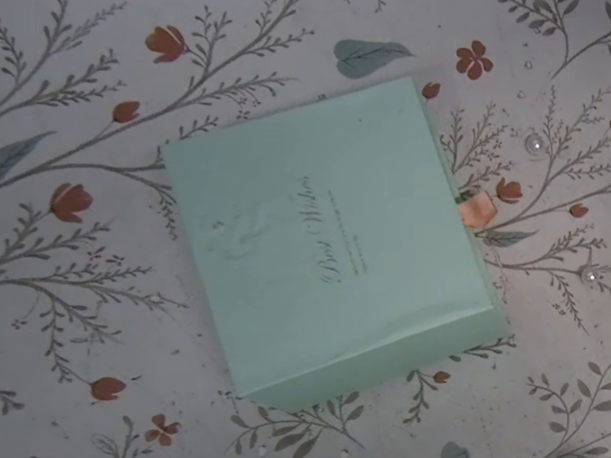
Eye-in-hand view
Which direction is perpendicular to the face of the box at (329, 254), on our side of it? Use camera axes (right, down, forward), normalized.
[-0.39, -0.41, -0.82]

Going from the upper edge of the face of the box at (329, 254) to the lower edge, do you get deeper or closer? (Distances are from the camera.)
closer

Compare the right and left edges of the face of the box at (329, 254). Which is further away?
the left edge

